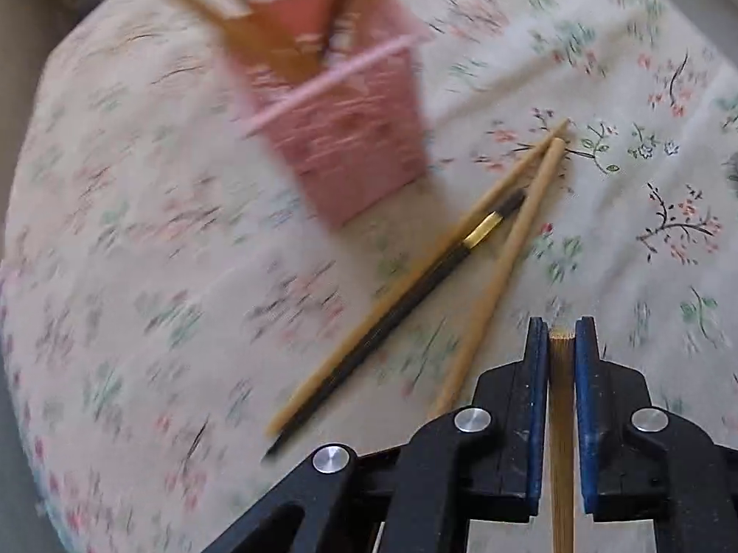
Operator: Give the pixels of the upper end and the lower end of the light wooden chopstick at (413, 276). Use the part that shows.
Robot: (570, 122) and (267, 434)
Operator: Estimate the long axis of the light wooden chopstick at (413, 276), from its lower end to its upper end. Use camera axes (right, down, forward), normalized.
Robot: [0.71, -0.70, 0.03]
